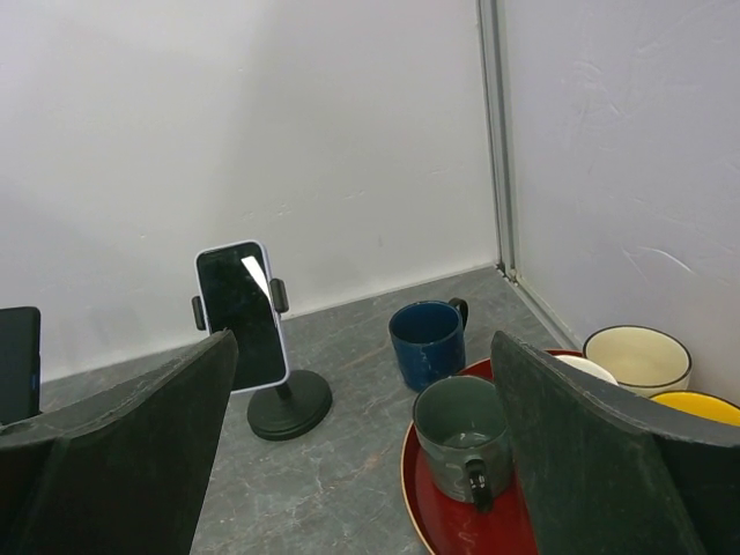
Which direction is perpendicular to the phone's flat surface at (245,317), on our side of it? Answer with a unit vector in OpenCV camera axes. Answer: (-0.02, 0.01, -1.00)
